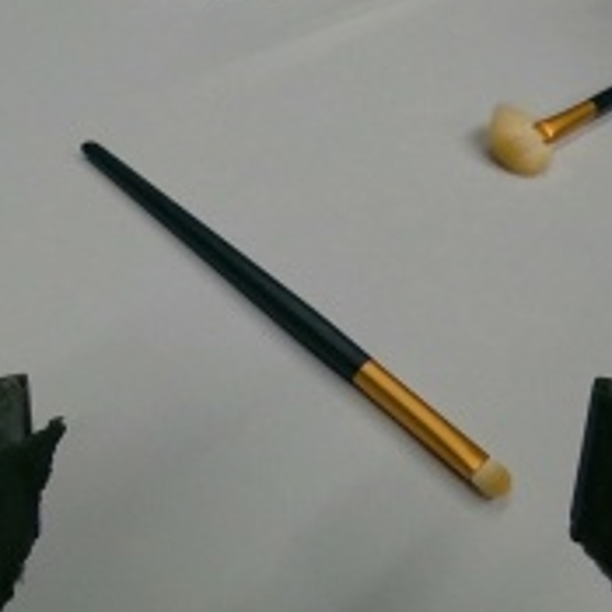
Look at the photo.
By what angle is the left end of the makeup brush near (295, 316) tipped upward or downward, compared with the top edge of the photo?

Upward by 39 deg.

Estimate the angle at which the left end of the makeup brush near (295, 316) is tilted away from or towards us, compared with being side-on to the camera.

Away from us by 25 deg.

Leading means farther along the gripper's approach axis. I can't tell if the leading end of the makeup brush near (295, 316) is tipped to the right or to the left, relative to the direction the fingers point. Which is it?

To the left.

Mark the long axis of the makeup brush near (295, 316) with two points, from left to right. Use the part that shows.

(85, 144) and (506, 490)

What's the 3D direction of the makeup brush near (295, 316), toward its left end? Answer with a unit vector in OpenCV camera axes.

[-0.72, -0.58, 0.38]

